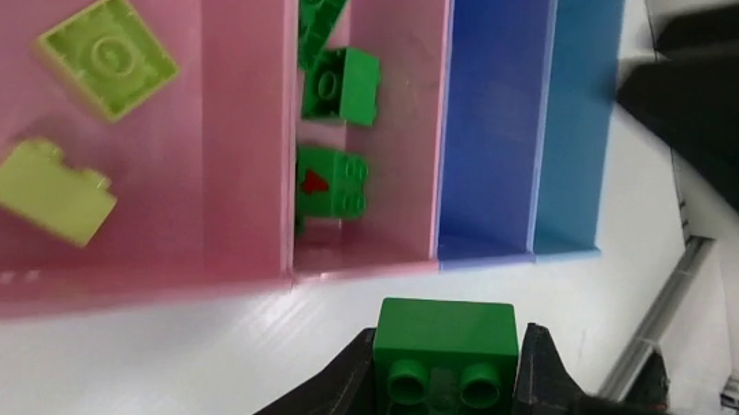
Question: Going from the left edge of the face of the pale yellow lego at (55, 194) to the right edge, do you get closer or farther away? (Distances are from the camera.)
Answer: Farther away.

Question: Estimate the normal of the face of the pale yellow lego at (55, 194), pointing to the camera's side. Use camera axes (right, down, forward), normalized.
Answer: (0.59, 0.07, -0.81)

